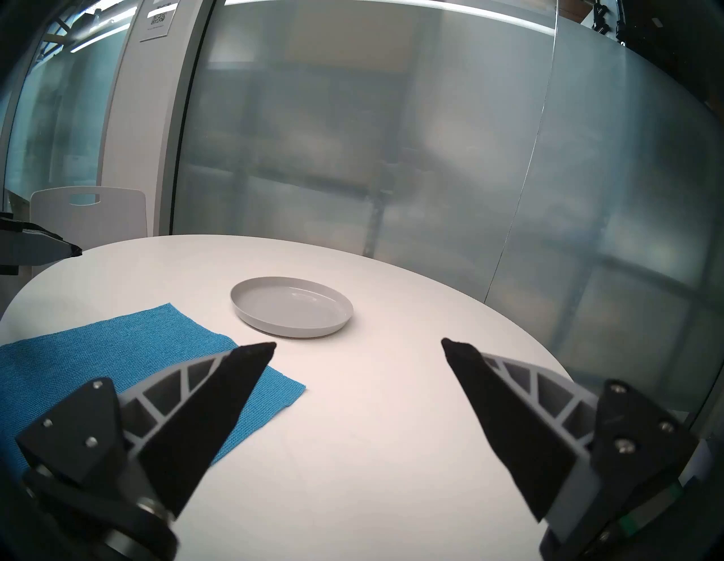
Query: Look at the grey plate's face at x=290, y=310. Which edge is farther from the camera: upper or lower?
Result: the upper edge
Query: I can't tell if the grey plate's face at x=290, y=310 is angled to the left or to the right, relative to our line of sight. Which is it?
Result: to the right
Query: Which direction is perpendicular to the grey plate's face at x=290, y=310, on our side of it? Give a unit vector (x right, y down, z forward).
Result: (0.21, -0.92, -0.31)
